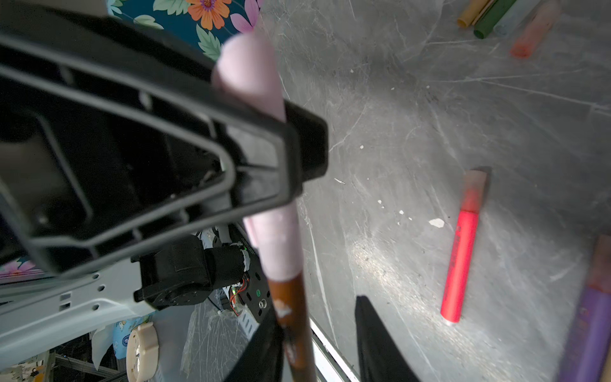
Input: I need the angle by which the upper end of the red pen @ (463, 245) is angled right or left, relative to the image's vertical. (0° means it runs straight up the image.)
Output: Right by 11 degrees
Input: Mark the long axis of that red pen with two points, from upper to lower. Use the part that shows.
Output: (477, 170) and (448, 324)
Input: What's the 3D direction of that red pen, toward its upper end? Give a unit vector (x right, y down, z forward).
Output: x=0.20, y=-0.98, z=-0.04
